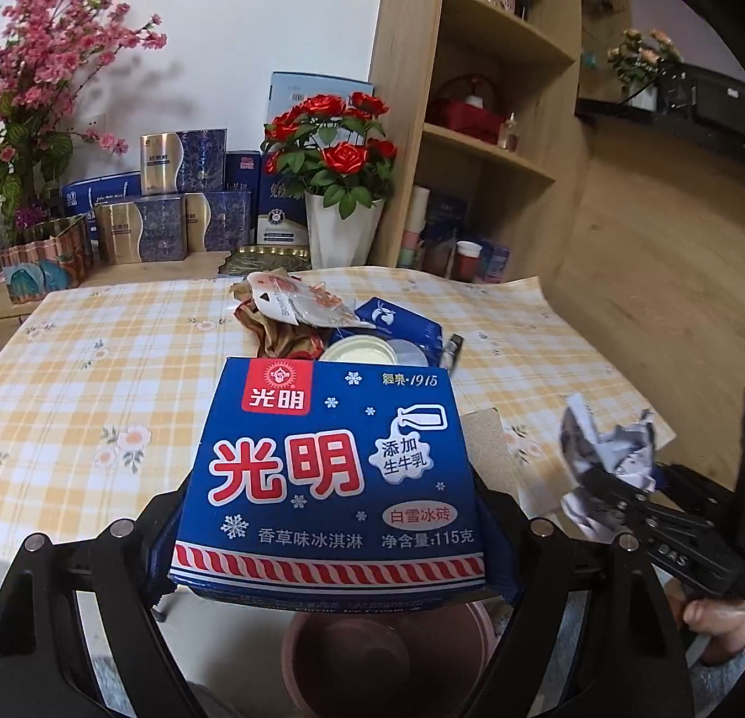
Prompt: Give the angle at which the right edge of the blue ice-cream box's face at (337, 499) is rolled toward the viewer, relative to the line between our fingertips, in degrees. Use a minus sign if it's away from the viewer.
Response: -3

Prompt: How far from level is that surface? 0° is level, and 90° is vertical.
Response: 8 degrees.

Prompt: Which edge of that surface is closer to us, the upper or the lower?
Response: Lower.

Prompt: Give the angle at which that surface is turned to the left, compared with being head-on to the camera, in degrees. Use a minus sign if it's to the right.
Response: -5

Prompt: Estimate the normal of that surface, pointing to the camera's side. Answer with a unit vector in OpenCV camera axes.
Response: x=0.15, y=-0.73, z=-0.67

